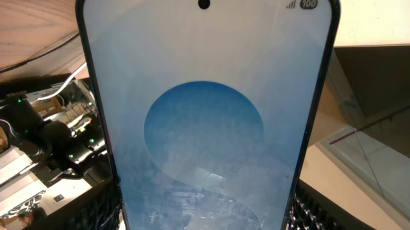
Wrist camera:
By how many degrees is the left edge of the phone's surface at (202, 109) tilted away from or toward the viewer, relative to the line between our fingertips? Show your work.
Normal (right, down, forward): [-0.04, 0.38, -0.92]
Line between the fingertips: [1.00, 0.01, -0.01]
Result: 2 degrees away from the viewer
